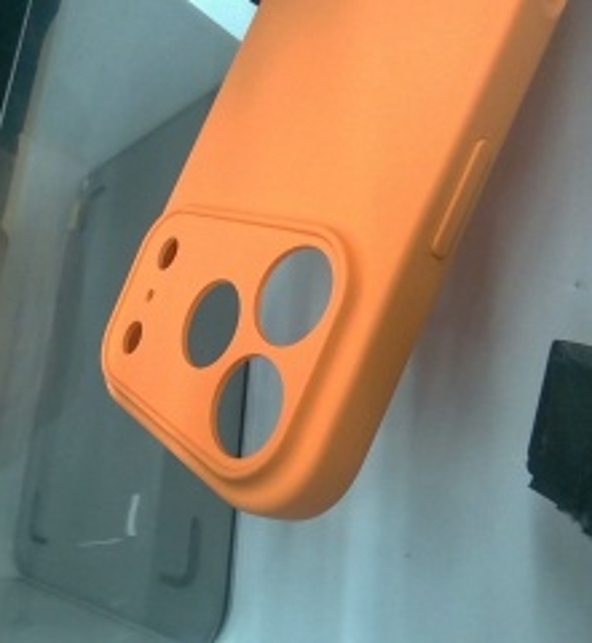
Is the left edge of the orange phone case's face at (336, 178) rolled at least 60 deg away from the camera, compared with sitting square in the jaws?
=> nope
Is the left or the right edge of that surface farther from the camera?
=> left
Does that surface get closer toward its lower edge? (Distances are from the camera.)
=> yep
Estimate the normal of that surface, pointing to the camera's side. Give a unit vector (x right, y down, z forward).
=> [-0.62, -0.35, -0.70]
